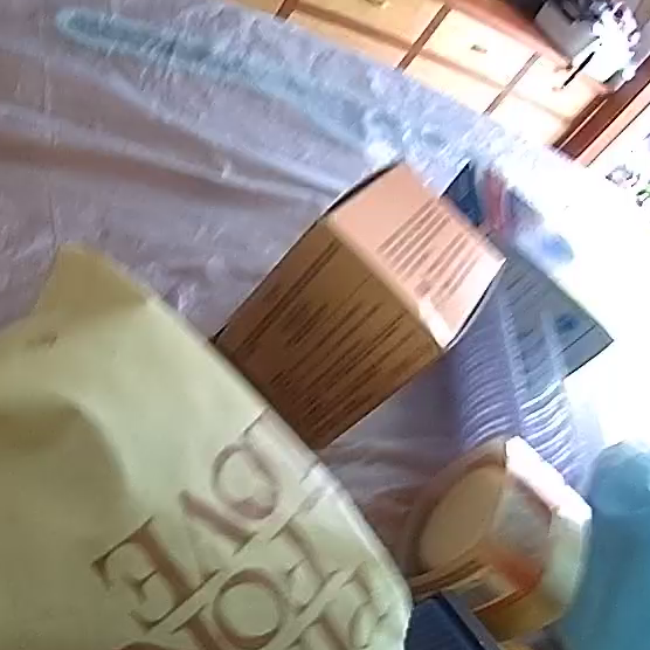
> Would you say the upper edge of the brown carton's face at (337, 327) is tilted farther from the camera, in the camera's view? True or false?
false
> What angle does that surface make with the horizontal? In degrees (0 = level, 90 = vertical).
87 degrees
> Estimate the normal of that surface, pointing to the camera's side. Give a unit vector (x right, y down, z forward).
[-0.25, 0.55, -0.80]
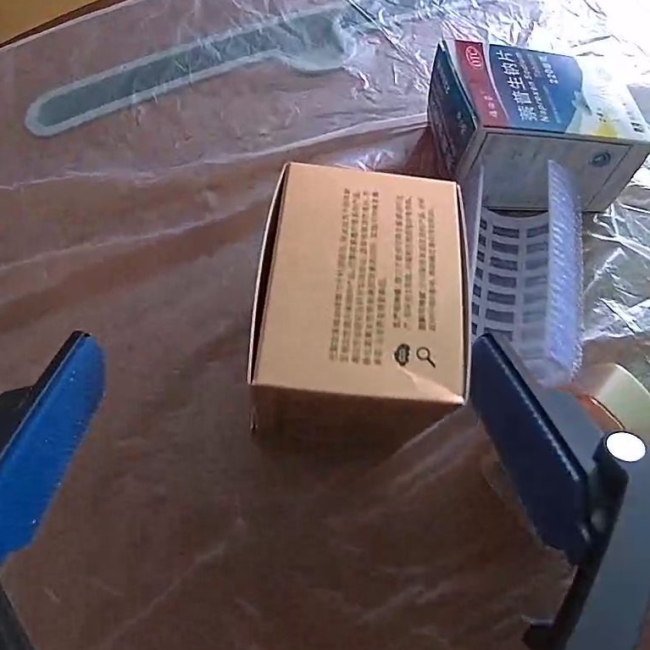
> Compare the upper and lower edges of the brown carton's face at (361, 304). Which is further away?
upper
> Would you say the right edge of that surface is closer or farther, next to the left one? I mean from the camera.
farther
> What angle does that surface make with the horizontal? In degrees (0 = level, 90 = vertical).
1 degree
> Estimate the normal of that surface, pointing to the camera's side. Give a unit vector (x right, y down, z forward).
[0.10, -0.35, -0.93]
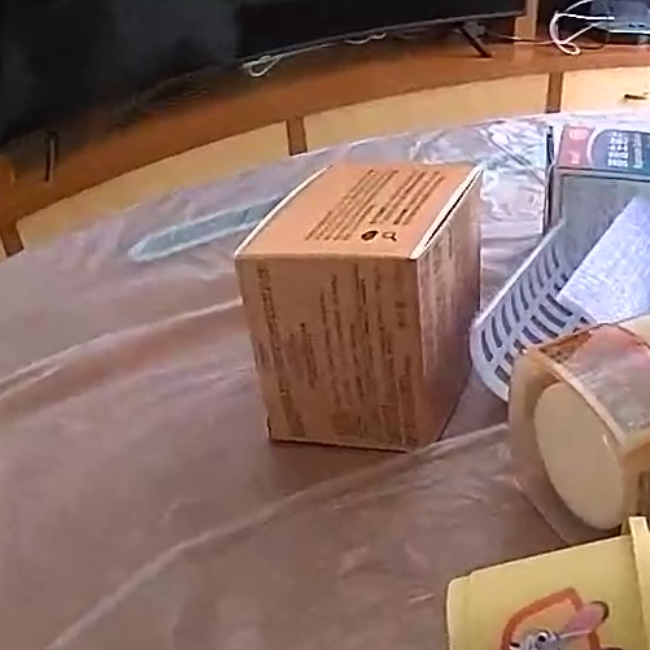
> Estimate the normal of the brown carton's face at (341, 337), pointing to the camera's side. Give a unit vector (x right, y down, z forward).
[-0.33, 0.49, -0.81]
